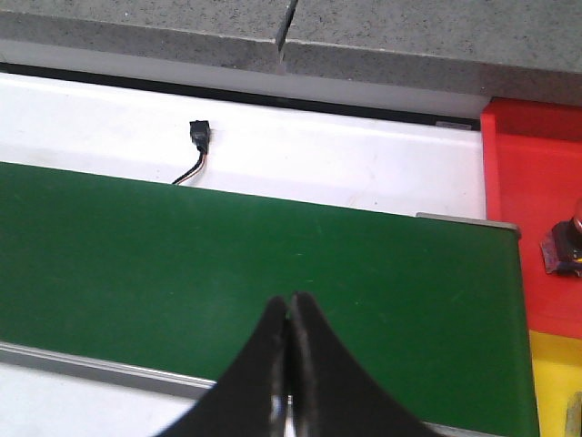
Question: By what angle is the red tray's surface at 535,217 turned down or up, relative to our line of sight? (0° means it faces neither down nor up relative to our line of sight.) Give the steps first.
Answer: Normal (right, down, forward): x=0.01, y=-0.55, z=-0.83
Result: Up by 37 degrees.

